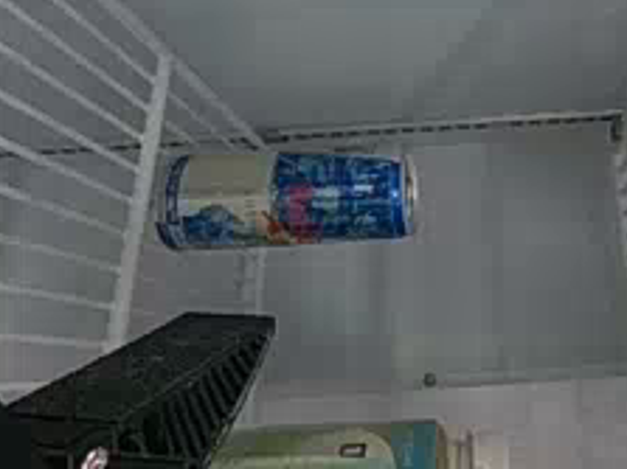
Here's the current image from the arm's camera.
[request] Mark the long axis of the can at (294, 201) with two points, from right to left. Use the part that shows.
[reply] (415, 195) and (158, 207)
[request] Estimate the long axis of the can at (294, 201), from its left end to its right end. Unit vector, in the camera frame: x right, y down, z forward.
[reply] [0.97, -0.03, -0.24]
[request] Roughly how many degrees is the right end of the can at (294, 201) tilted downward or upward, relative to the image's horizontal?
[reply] 3° up.
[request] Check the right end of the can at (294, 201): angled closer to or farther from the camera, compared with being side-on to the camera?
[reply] Closer.
